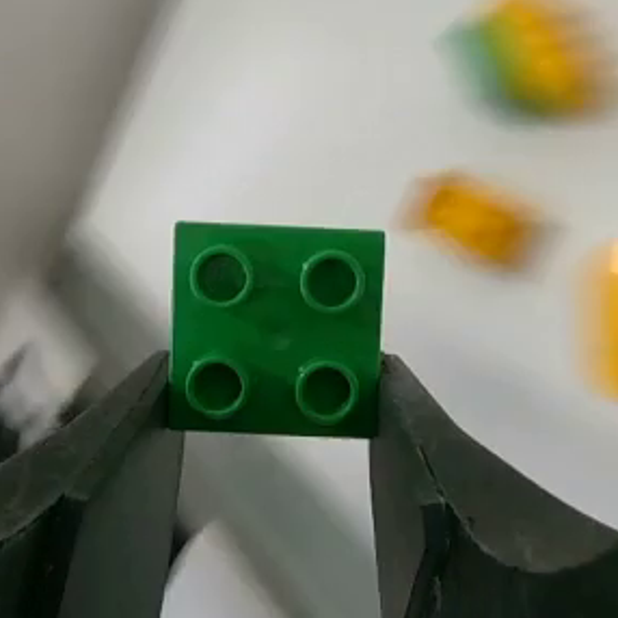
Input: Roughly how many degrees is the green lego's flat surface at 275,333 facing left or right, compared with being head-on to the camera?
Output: Left by 5 degrees.
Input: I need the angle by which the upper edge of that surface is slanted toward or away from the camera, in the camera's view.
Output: Away from the camera by 1 degree.
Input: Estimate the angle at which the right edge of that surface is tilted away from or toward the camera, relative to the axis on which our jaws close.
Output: Toward the camera by 2 degrees.
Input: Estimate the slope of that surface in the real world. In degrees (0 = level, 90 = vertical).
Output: 48 degrees.
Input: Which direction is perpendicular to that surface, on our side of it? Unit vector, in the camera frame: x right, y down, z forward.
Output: x=-0.05, y=-0.05, z=-1.00
